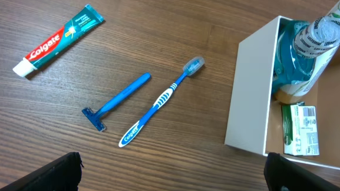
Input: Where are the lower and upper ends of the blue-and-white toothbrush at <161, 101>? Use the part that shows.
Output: <120, 147> and <201, 56>
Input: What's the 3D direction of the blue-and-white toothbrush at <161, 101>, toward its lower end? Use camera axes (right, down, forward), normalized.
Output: x=-0.65, y=0.73, z=-0.21
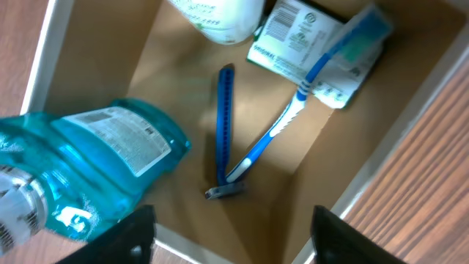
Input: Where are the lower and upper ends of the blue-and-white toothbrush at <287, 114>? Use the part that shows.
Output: <213, 204> and <375, 5>
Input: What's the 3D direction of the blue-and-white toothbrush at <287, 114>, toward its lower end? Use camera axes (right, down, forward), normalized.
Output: x=-0.50, y=0.71, z=0.50
